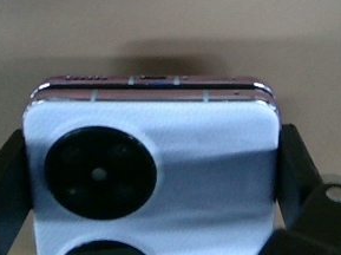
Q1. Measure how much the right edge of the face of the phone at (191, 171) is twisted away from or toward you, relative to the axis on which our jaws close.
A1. 0 degrees

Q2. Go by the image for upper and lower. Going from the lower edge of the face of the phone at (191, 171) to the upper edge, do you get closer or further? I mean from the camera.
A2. closer

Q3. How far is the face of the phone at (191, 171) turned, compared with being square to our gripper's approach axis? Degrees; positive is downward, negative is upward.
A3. 5

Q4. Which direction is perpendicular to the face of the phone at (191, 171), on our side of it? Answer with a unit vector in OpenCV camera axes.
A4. [-0.02, 0.50, -0.87]

